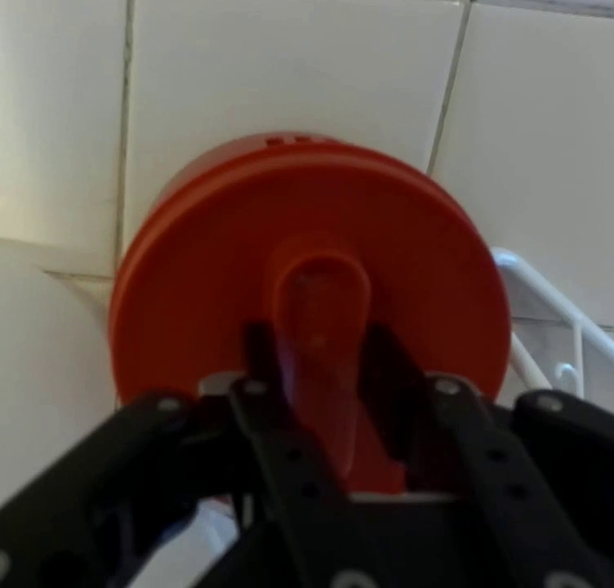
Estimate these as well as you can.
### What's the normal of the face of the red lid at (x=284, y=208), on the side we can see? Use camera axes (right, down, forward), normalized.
(0.16, 0.40, -0.91)

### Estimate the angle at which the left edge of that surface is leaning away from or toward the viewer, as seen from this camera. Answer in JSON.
{"direction": "toward", "degrees": 7}

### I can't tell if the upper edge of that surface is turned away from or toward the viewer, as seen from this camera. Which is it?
Toward.

